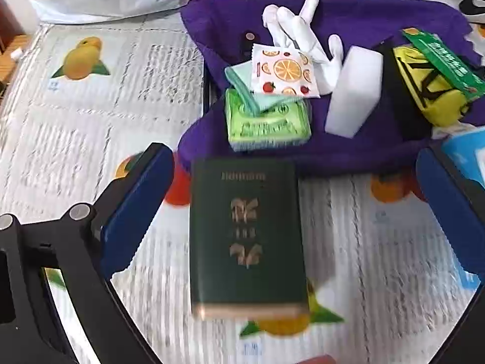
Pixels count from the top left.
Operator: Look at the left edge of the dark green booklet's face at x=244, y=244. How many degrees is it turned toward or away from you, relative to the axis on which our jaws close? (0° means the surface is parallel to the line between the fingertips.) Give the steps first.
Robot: Normal (right, down, forward): (-0.03, -0.26, -0.97)
Line between the fingertips: (0.99, 0.03, -0.15)
Result: toward me by 6 degrees
